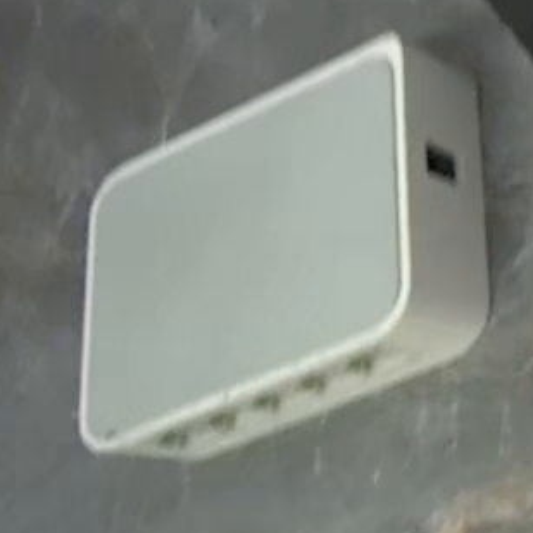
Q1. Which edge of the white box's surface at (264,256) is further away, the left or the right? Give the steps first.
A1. Normal (right, down, forward): [-0.79, -0.25, -0.56]
Result: the left edge

